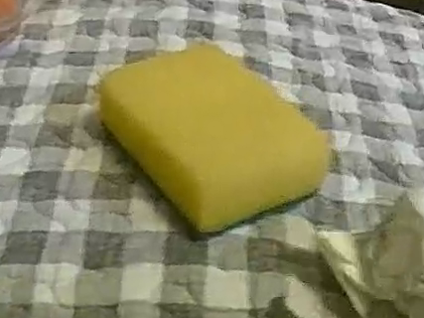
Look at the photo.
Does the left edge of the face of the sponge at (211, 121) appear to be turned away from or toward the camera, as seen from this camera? Toward.
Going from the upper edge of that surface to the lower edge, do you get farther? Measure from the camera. No.
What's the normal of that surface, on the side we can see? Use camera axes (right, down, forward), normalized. x=0.12, y=-0.73, z=-0.67
